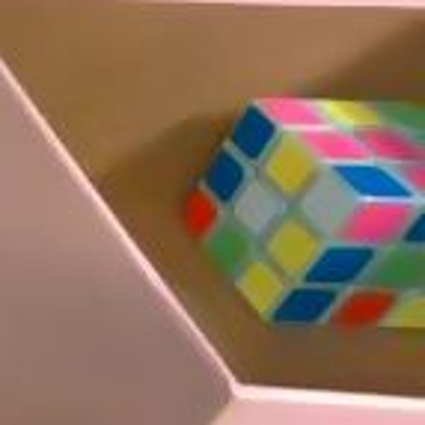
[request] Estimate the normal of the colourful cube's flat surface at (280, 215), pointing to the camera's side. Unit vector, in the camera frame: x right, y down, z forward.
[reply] (-0.79, 0.02, -0.62)
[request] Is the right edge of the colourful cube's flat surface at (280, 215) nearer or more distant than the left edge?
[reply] Nearer
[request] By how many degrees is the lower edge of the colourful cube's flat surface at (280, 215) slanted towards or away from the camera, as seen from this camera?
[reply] Away by 2°
